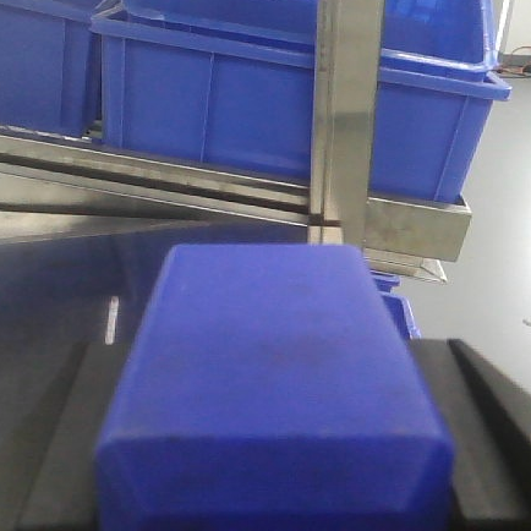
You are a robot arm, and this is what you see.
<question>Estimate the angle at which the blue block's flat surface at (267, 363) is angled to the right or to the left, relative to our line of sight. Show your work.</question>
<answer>Normal (right, down, forward): [-0.02, -0.89, -0.46]
Result: To the left by 2°.</answer>
